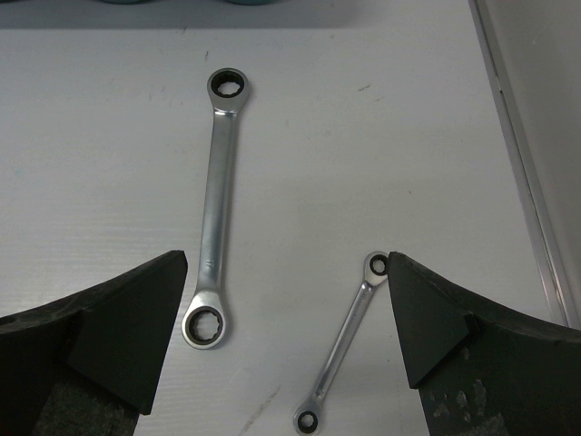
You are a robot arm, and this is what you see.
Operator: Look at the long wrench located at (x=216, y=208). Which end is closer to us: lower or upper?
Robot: the lower end
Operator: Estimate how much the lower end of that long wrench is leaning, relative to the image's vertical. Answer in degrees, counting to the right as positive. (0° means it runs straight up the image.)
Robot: -6
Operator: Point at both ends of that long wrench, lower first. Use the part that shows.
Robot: (x=202, y=349) and (x=231, y=68)
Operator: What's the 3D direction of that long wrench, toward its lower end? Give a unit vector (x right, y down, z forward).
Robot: (-0.04, 0.96, -0.29)
